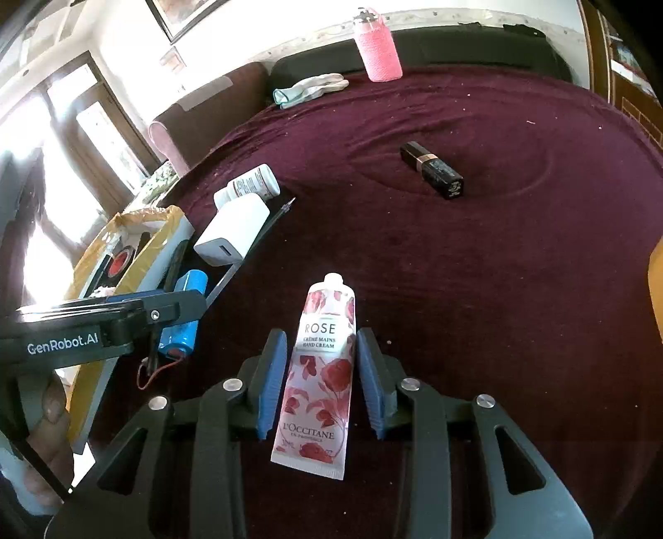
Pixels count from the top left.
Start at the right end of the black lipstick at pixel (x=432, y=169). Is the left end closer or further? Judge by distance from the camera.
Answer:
further
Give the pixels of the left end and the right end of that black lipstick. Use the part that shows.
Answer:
(x=402, y=145) and (x=460, y=195)
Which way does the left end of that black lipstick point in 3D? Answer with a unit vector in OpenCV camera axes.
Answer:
[-0.26, -0.73, 0.64]
